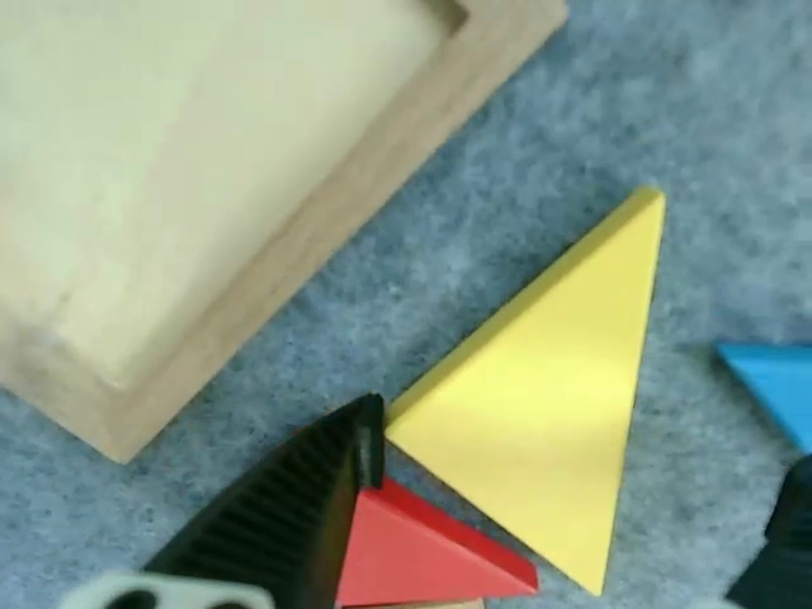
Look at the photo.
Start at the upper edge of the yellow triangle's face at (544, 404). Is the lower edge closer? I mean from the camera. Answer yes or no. No
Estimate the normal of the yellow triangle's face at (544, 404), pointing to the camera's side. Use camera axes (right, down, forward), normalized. [-0.07, 0.45, -0.89]
